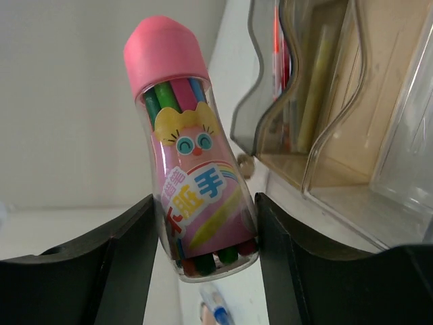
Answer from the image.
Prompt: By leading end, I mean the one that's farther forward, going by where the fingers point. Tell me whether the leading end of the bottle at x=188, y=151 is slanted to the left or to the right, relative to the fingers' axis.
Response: left

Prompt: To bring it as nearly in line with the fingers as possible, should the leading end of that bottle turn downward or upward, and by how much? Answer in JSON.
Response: {"turn": "down", "degrees": 29}

